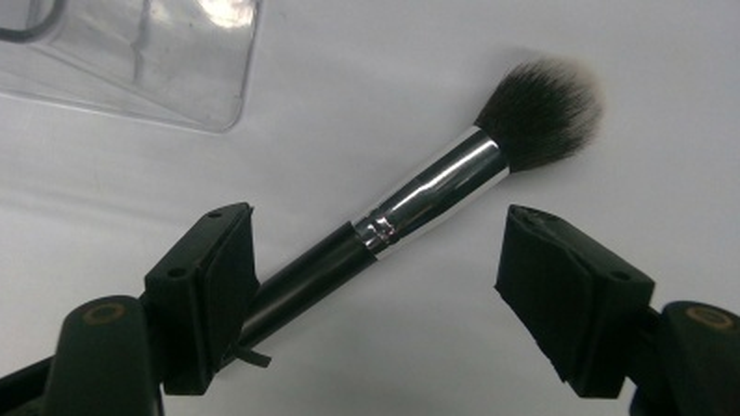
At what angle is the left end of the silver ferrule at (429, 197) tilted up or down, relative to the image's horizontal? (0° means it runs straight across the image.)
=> 36° down
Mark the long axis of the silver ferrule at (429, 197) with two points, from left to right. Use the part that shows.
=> (364, 244) and (498, 147)
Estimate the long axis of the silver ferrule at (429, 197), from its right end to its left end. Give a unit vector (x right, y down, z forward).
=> (-0.81, 0.59, 0.03)
